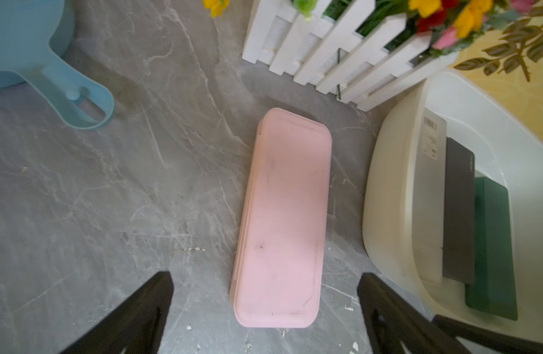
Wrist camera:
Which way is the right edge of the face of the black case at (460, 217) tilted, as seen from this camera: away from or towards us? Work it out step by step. Normal (right, down, forward): x=0.33, y=-0.16, z=-0.93
Result: away from us
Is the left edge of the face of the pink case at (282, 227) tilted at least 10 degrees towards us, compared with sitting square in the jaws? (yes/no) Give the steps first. Normal (right, down, forward): x=0.37, y=-0.15, z=-0.92
Line between the fingertips: x=1.00, y=-0.01, z=0.05
Result: yes
